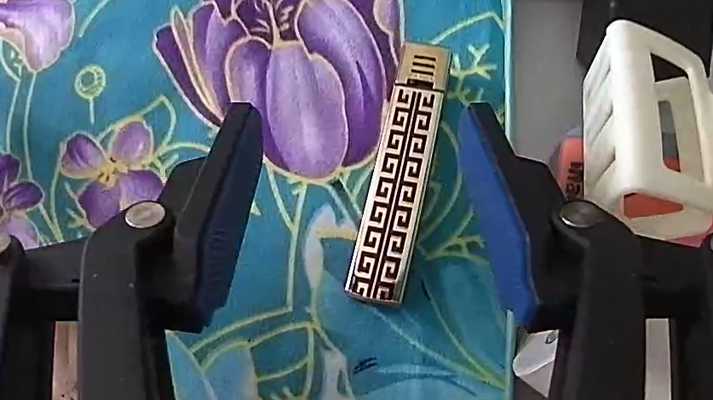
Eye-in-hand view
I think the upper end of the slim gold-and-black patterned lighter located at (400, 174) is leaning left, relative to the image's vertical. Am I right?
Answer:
No.
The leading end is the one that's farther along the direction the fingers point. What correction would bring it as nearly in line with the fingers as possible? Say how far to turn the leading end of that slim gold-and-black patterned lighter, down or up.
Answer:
Turn it down by 40 degrees.
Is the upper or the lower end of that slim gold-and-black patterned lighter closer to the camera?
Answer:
The lower end.
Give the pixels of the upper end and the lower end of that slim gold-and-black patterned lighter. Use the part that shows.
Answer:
(428, 44) and (370, 302)
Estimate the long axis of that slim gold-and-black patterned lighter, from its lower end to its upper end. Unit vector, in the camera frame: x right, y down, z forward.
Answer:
[0.24, -0.95, 0.18]
